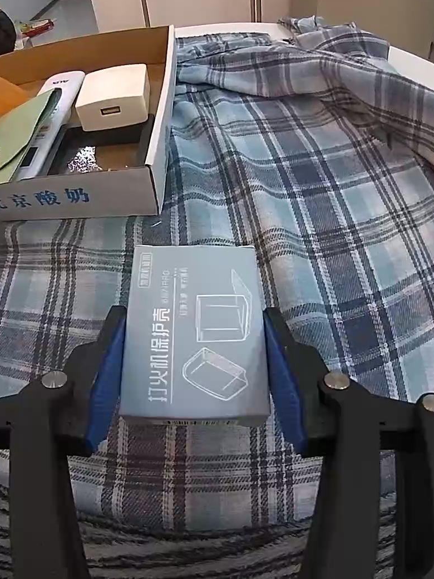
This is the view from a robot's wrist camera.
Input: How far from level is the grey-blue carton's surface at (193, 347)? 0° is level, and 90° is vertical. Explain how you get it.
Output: Normal (right, down, forward): [0.06, -0.43, -0.90]
Up: [-0.02, -0.44, -0.90]
Result: 5°.
